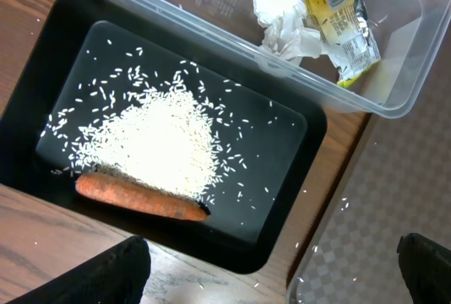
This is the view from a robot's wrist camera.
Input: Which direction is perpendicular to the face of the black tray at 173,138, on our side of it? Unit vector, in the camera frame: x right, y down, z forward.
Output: x=-0.03, y=0.03, z=-1.00
